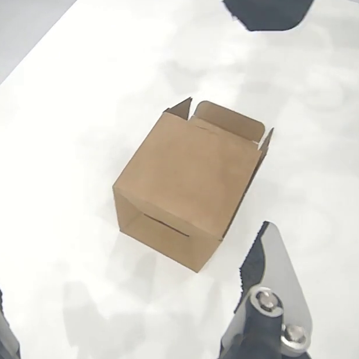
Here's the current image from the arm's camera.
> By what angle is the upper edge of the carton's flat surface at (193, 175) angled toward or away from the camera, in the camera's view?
33 degrees away from the camera
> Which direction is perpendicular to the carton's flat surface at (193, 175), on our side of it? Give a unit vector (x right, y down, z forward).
x=0.11, y=-0.53, z=-0.84
